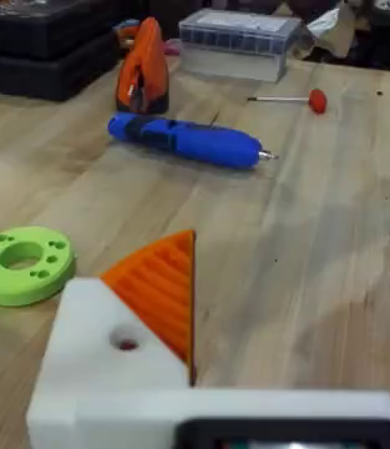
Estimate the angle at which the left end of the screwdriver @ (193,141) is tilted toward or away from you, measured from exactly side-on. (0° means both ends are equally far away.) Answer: away by 22°
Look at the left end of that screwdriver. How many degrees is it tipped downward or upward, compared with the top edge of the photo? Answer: up by 12°
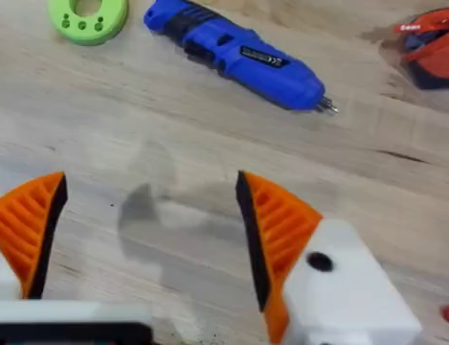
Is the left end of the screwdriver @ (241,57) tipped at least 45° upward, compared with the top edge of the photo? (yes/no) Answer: no
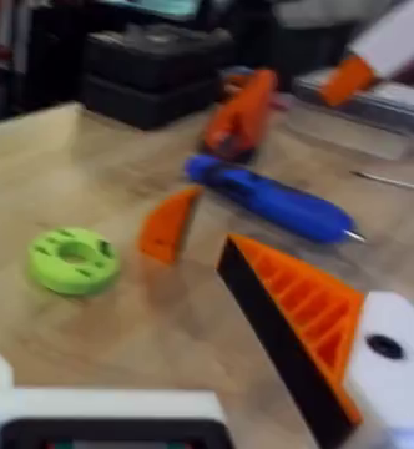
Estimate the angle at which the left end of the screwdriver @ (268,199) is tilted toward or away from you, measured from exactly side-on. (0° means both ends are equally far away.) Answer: away by 22°
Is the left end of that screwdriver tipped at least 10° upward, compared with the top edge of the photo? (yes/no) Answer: yes
